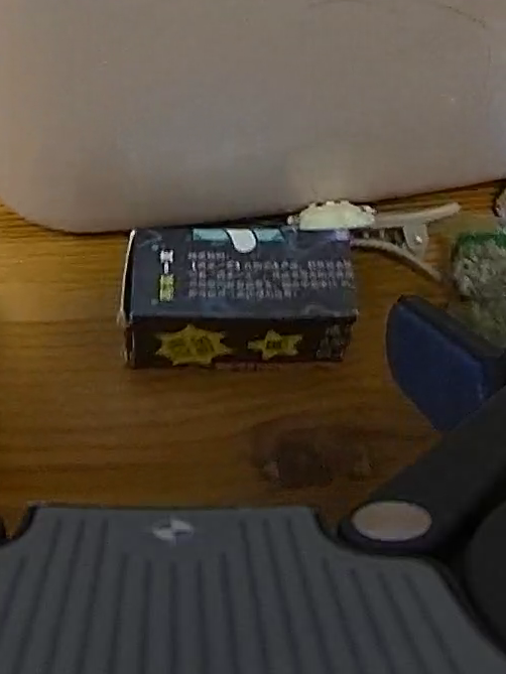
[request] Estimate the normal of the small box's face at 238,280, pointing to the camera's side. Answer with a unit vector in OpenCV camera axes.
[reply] x=0.12, y=-0.49, z=-0.86
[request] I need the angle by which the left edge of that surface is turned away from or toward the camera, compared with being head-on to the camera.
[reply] 7° toward.
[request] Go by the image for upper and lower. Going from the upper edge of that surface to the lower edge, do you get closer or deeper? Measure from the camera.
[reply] Closer.
